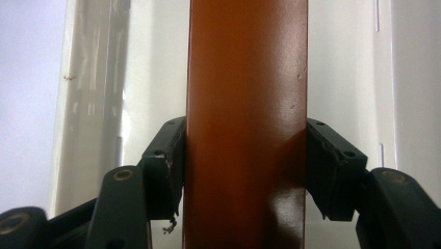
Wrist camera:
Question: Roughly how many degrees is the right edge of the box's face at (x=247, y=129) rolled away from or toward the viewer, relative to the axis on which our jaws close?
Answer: 3 degrees away

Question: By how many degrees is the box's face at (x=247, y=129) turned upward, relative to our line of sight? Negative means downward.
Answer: 0

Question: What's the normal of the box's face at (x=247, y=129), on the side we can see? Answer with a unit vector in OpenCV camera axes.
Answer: x=0.06, y=-0.03, z=-1.00

